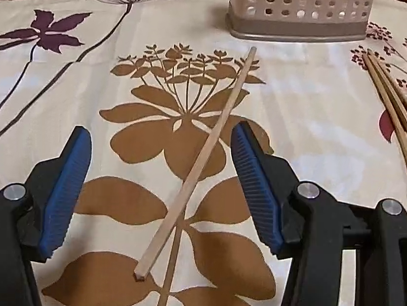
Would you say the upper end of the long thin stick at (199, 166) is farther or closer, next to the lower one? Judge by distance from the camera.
Farther.
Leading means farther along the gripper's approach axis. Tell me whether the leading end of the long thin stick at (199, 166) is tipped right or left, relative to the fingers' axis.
Right.
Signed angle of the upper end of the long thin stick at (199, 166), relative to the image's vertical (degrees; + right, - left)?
27
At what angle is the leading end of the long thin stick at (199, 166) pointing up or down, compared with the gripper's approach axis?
Up by 19°.
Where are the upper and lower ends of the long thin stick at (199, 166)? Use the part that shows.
(253, 46) and (135, 279)
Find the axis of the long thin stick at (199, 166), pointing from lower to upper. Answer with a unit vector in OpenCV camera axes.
(0.35, -0.71, 0.60)
